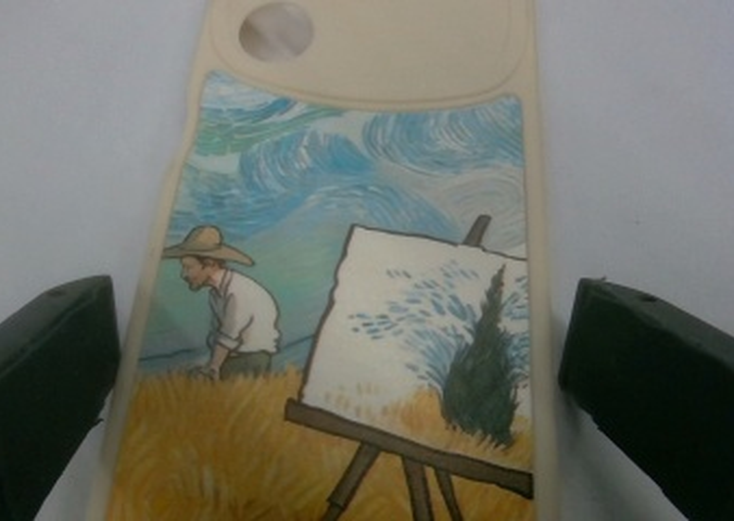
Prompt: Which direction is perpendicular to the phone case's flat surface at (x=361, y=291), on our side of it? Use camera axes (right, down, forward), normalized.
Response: x=0.11, y=-0.37, z=-0.92

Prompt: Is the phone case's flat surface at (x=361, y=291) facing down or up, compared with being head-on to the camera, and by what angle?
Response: Up by 18°.

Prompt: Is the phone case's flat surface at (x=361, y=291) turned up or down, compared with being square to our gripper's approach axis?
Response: Up.

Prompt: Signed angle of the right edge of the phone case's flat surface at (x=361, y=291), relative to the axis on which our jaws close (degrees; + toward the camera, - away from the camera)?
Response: 2

